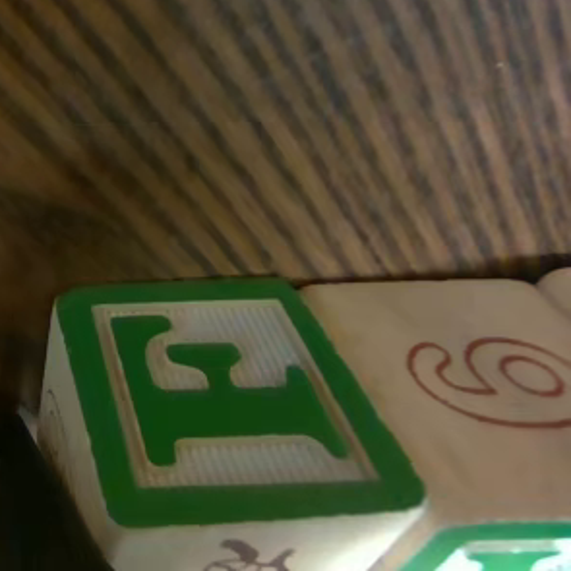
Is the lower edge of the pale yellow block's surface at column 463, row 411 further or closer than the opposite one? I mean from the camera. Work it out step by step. Normal (right, down, forward): (0.29, -0.63, -0.72)
Result: Closer.
